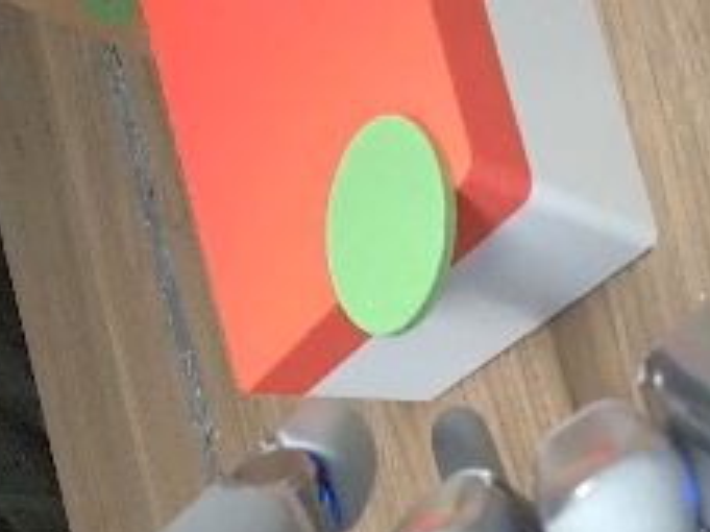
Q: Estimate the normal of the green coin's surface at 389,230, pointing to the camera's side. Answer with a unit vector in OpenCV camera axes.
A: [-0.79, -0.14, -0.60]
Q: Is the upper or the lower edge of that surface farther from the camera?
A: Upper
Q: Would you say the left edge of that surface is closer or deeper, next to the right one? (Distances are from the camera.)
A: Deeper
